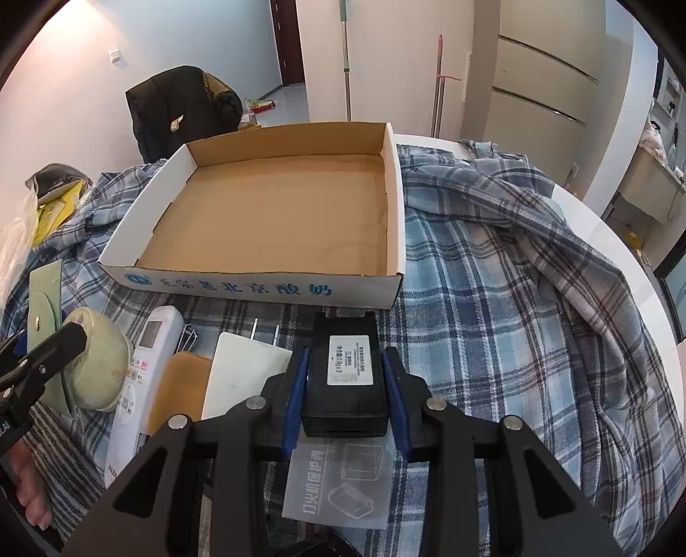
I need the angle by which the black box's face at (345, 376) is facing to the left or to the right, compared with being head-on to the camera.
1 degree to the right.
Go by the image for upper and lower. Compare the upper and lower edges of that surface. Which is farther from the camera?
The upper edge.
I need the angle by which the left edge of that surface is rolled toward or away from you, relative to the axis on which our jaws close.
0 degrees.
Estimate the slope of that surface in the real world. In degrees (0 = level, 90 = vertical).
25 degrees.
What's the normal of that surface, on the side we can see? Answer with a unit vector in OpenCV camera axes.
[0.00, -0.86, -0.51]
